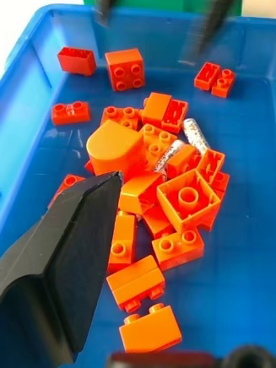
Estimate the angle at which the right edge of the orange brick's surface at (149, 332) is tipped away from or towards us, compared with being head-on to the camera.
Towards by 3°.
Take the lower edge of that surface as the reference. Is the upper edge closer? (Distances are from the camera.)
Nope.
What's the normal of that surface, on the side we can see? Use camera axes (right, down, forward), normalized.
(-0.08, -0.56, -0.83)
